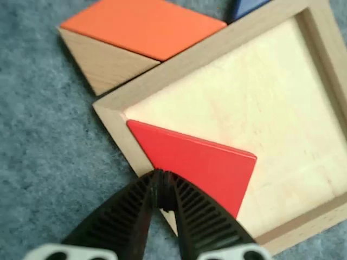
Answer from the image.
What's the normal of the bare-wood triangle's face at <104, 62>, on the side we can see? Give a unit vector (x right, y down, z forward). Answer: (0.00, 0.18, -0.98)
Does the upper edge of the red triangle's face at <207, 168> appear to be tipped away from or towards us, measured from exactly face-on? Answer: Towards us.
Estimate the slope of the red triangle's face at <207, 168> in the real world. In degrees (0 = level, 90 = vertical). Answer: 2°.
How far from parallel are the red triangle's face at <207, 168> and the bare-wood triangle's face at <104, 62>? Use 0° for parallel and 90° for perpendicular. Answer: 3°.
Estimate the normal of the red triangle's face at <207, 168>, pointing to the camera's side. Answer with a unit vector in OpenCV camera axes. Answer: (0.02, 0.23, -0.97)
